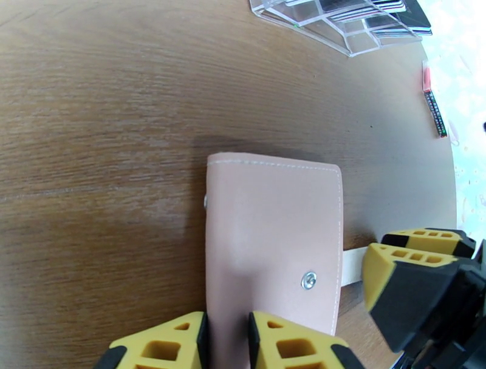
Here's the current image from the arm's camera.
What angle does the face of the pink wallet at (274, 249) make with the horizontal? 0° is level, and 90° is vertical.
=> 4 deg
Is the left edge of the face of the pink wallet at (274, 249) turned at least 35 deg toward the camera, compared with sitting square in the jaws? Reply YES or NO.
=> NO
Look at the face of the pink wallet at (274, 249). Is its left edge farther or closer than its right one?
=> closer
